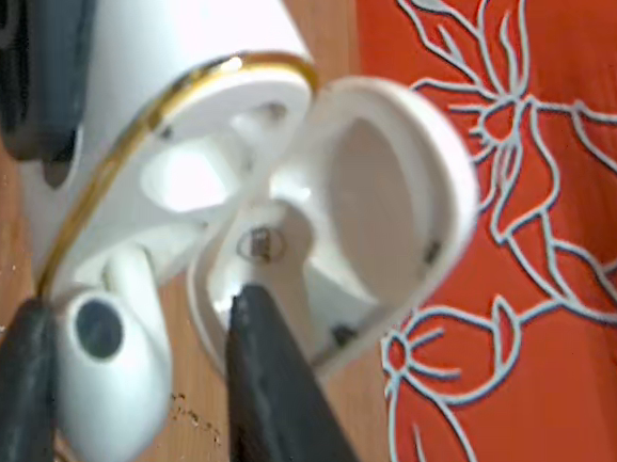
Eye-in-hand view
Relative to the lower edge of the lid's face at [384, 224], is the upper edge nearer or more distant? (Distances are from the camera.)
nearer

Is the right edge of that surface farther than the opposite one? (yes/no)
no

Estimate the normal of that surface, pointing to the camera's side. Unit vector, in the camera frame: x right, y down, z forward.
(-0.67, 0.19, -0.72)

